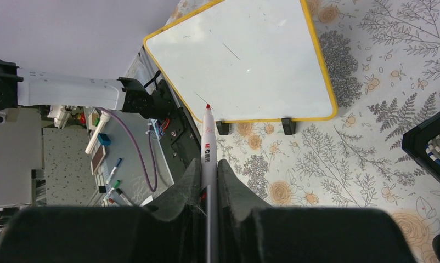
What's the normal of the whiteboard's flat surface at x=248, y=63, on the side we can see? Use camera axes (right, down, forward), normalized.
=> (-0.49, 0.70, -0.52)
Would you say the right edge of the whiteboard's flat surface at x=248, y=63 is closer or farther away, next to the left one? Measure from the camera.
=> Closer.
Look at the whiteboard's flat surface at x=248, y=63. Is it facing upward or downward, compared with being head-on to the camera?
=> Down.
